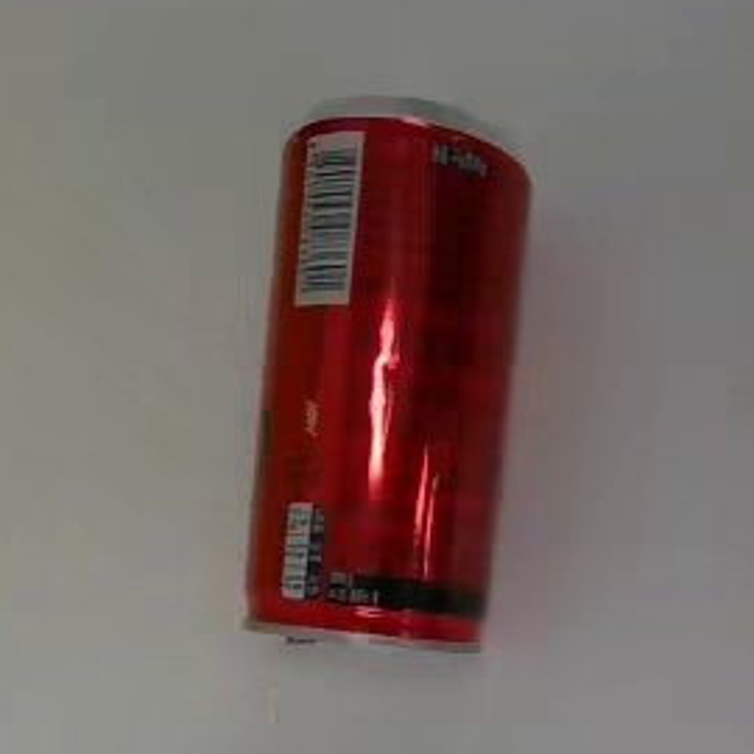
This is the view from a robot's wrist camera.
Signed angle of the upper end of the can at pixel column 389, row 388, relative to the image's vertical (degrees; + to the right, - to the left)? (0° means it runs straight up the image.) 7
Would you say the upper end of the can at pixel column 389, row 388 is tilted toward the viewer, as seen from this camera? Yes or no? No.
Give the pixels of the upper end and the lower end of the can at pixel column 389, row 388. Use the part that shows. column 425, row 101 and column 358, row 642
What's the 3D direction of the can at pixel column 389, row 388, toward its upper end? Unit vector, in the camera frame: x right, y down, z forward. x=0.14, y=-0.97, z=0.21
